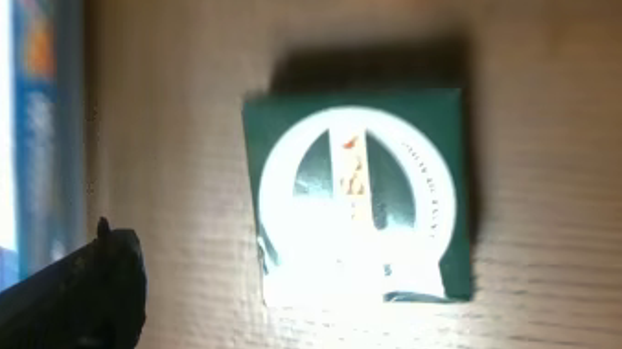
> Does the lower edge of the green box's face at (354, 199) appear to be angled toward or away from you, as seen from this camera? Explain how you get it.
Normal (right, down, forward): [-0.25, 0.30, -0.92]
Result: away from me
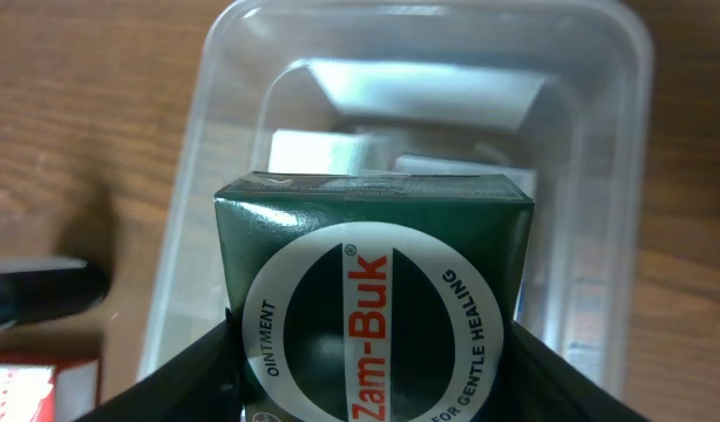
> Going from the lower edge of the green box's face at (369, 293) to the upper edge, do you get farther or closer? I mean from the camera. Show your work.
Normal (right, down, forward): [-0.11, 0.23, -0.97]
Result: closer
